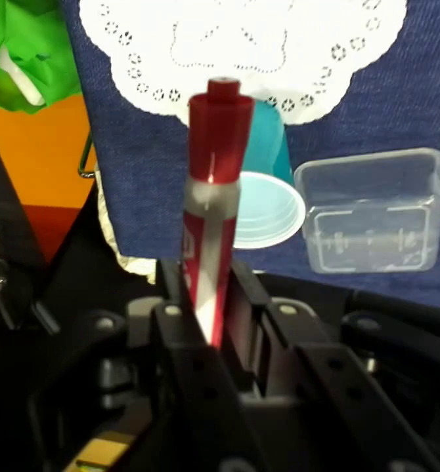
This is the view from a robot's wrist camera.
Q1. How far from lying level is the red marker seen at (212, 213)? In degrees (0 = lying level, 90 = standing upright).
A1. 18°

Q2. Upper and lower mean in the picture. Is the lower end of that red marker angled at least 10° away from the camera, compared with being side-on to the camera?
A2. Yes

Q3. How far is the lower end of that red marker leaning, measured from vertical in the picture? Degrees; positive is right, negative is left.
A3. -3

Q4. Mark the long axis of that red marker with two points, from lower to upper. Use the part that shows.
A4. (205, 344) and (219, 78)

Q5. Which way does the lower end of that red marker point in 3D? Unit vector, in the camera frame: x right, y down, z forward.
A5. [-0.05, 0.85, 0.52]

